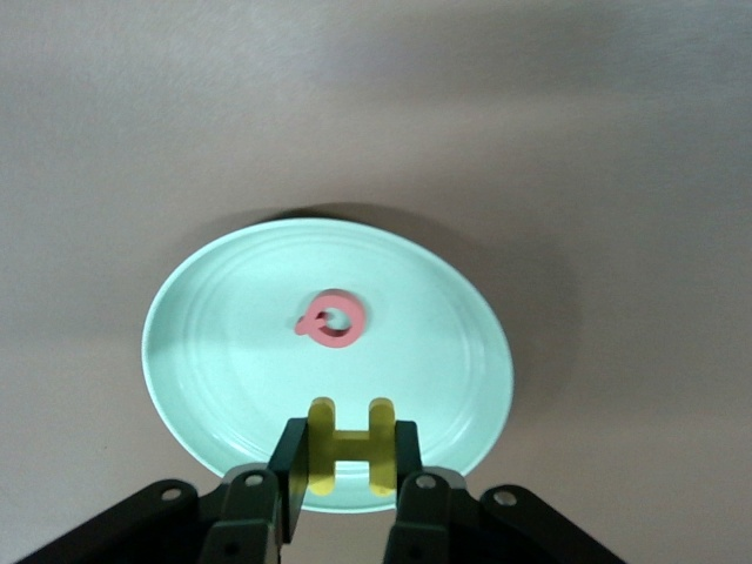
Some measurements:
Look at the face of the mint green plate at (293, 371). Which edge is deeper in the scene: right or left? the left edge
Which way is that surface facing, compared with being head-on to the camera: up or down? down
